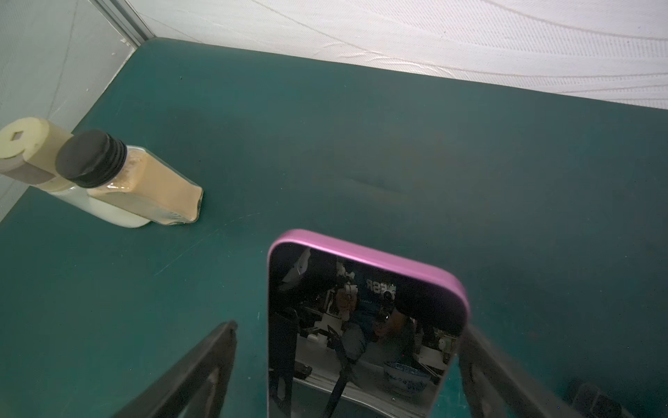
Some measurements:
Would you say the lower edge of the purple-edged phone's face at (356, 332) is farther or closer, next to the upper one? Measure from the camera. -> farther
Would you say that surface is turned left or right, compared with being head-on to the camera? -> left
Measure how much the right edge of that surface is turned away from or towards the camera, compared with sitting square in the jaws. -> towards by 15°
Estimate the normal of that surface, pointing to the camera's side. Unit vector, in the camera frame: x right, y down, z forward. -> x=-0.29, y=0.37, z=-0.88
